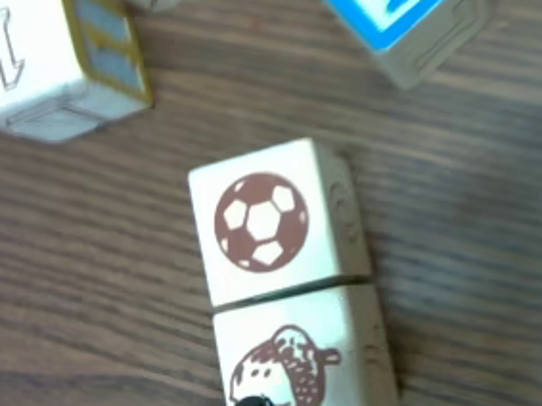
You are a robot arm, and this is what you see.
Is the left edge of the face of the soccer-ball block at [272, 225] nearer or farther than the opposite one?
Farther

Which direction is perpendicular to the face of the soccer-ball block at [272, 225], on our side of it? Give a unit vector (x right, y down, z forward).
[-0.40, -0.12, -0.91]

